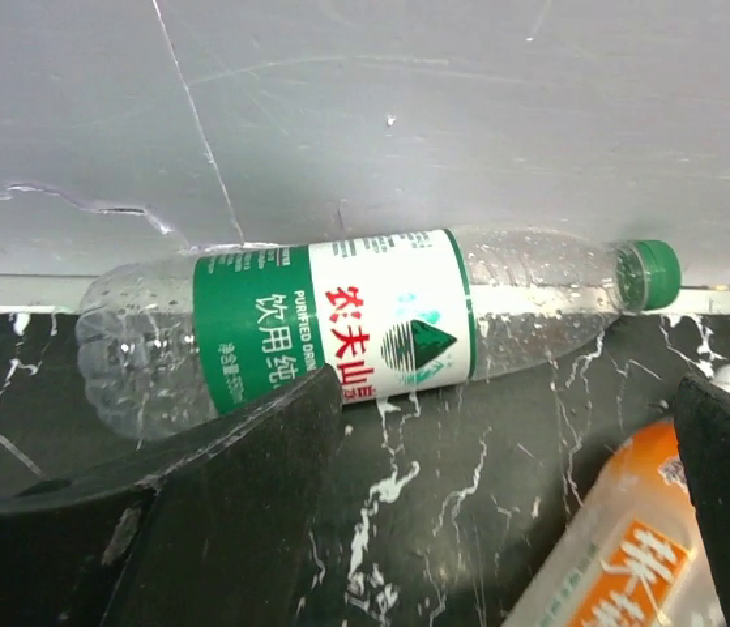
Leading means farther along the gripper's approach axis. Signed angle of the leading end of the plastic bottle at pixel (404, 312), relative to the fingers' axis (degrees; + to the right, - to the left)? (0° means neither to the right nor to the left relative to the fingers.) 70
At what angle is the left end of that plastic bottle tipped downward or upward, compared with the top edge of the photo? Downward by 8°
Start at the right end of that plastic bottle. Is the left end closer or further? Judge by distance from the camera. Closer
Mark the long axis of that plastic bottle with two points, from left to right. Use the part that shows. (77, 356) and (679, 275)
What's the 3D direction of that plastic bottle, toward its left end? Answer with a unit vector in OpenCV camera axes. x=-0.99, y=0.14, z=-0.10
